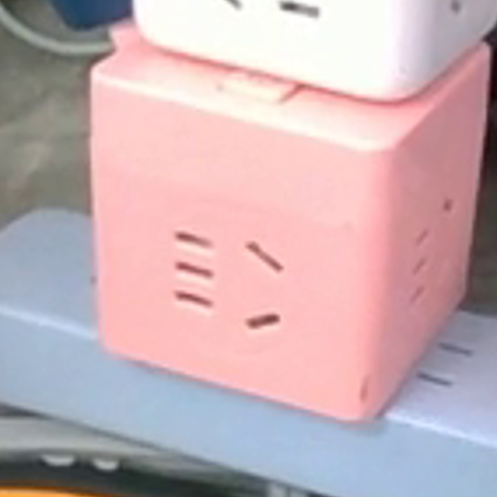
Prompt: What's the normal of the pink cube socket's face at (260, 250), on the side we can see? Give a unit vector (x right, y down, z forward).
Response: x=-0.44, y=0.42, z=-0.79

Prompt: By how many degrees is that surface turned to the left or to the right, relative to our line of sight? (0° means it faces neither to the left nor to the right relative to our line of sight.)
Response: 29° to the left

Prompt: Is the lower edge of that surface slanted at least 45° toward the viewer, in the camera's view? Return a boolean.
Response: false

